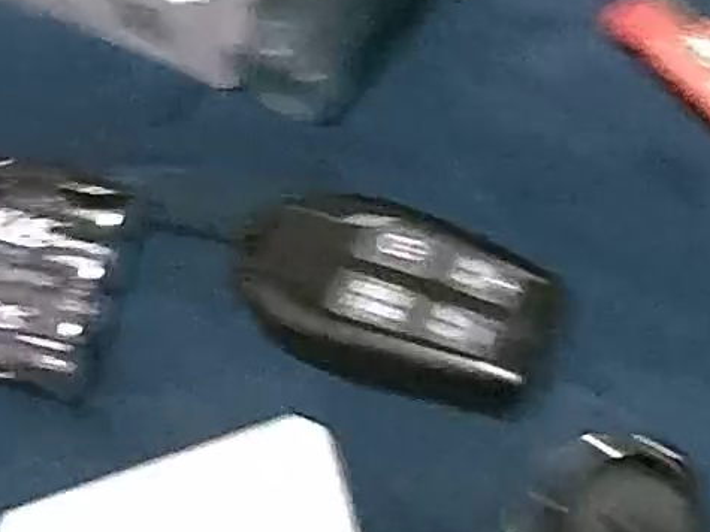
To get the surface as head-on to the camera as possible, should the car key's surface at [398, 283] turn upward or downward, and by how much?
Turn it 29° down
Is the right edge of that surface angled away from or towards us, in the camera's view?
Towards
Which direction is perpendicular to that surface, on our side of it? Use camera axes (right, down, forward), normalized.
x=-0.18, y=-0.50, z=-0.85
